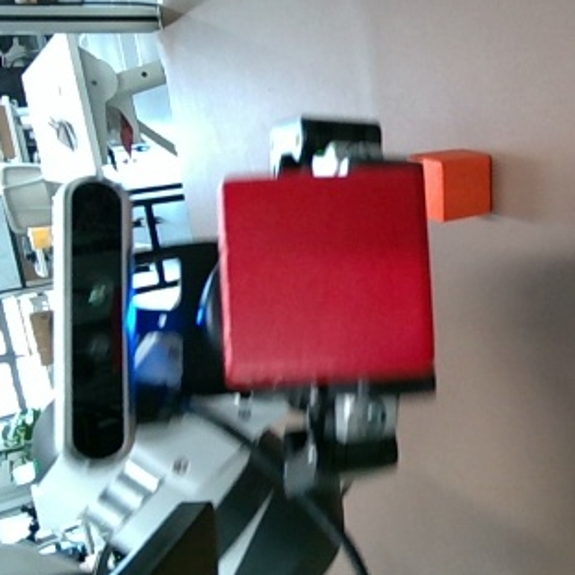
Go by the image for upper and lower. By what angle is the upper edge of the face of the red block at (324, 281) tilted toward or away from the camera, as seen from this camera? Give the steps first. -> Normal (right, down, forward): x=-0.13, y=-0.10, z=-0.99
Result: away by 6°
